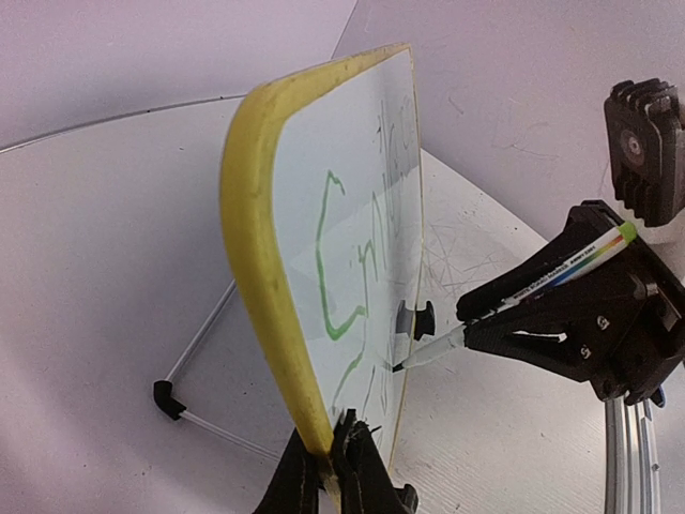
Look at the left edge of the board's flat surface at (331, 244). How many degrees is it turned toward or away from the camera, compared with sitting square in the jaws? toward by 72°
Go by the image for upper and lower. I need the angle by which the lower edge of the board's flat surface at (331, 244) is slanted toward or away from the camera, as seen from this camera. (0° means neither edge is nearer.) away by 1°
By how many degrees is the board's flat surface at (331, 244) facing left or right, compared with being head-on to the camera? right by 72°
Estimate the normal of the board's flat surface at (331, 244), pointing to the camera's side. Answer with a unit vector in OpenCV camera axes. [0.96, 0.01, -0.29]
